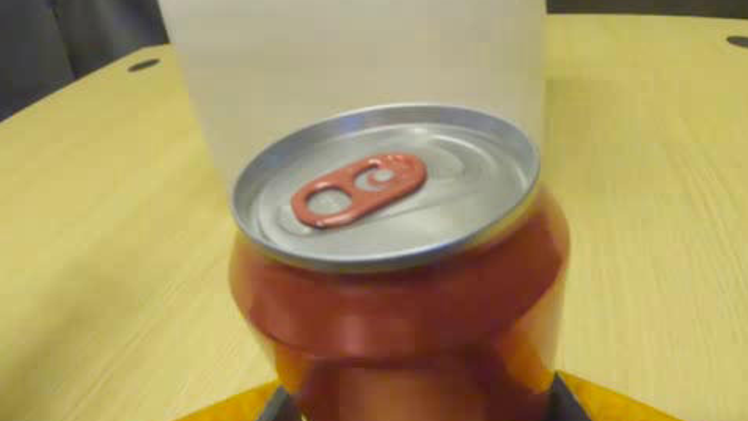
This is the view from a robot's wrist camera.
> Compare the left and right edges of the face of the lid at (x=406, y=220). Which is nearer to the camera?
Right
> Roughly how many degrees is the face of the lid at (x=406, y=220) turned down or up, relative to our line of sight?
48° up
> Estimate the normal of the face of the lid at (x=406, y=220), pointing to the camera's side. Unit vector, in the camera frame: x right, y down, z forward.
[-0.19, -0.75, -0.63]
